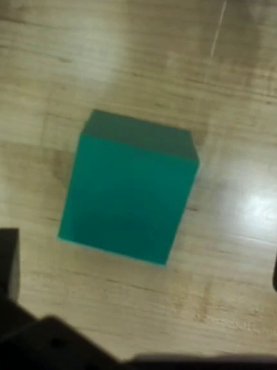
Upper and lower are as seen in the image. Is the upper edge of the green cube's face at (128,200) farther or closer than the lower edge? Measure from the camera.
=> Closer.
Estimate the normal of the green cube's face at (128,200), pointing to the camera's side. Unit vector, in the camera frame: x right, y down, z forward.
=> x=-0.01, y=0.35, z=-0.94
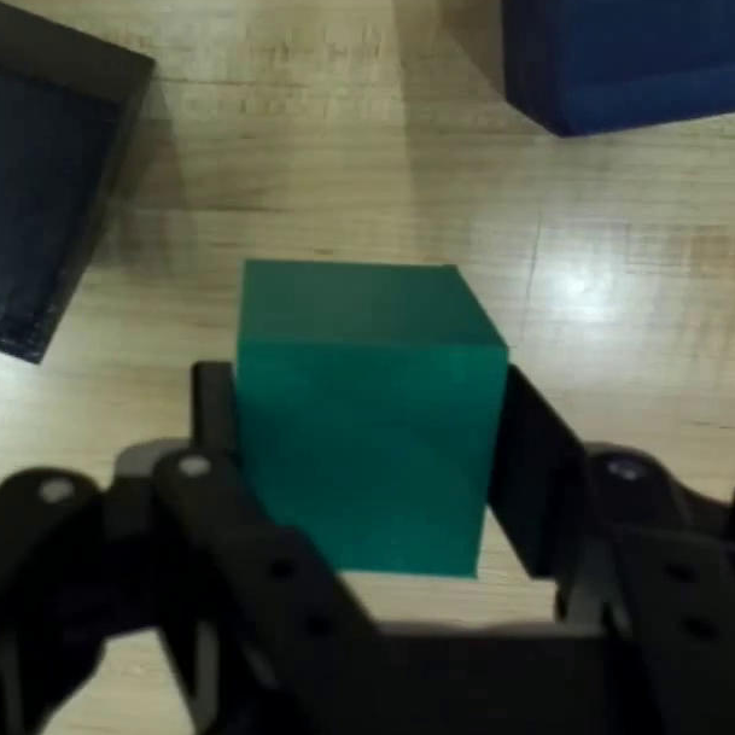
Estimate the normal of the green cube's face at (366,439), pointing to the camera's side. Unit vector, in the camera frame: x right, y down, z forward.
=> x=0.13, y=0.34, z=-0.93
